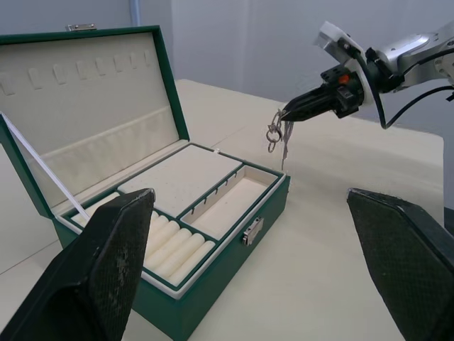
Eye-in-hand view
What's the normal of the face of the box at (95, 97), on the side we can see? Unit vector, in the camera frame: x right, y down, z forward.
(0.82, 0.13, -0.55)
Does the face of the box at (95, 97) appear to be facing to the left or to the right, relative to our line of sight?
right
